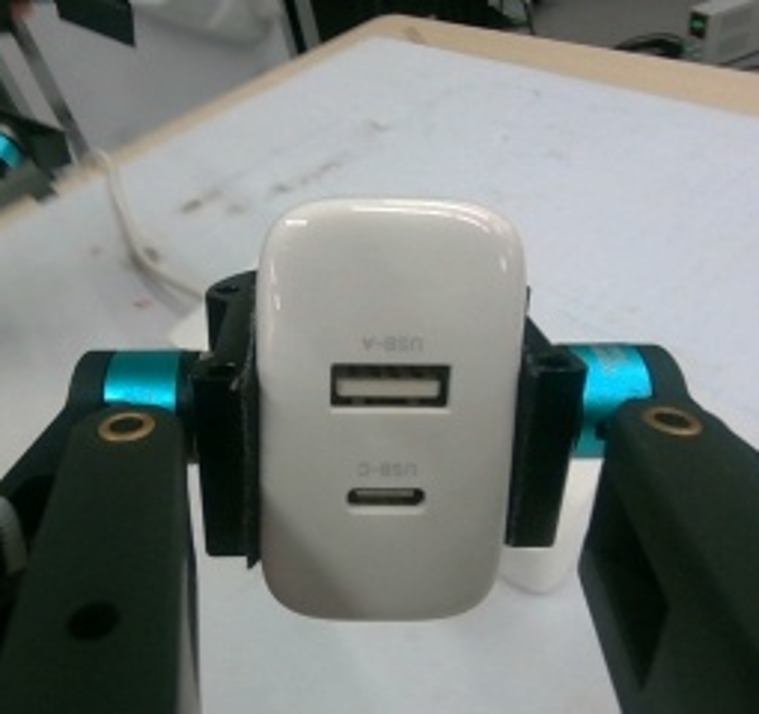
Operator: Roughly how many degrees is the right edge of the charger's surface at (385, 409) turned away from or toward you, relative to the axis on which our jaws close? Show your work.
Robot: Normal (right, down, forward): [0.06, 0.18, -0.98]
Line between the fingertips: [0.99, 0.01, 0.11]
Result: toward by 3°
